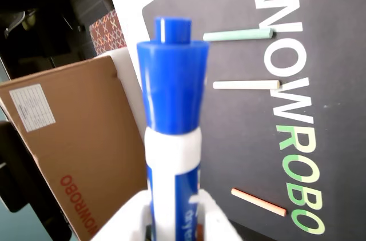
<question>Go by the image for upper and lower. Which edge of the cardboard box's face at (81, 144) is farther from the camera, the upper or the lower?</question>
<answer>Lower</answer>
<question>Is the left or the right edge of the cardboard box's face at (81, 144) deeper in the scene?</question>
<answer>Right</answer>
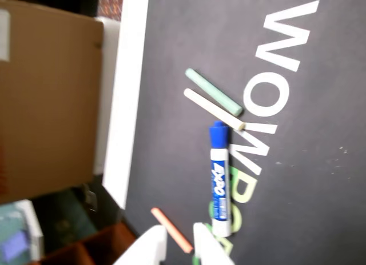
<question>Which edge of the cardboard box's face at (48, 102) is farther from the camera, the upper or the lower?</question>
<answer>Lower</answer>
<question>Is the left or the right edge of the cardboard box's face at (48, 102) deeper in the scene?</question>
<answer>Right</answer>
